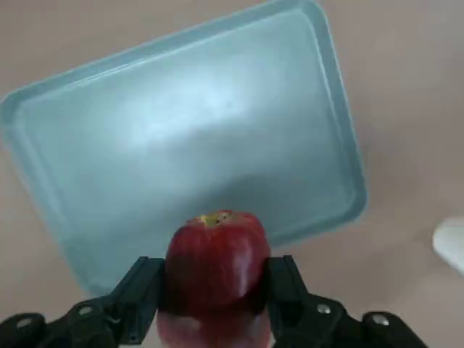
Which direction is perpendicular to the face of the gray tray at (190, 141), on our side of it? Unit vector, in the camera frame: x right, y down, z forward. [0.04, 0.18, -0.98]
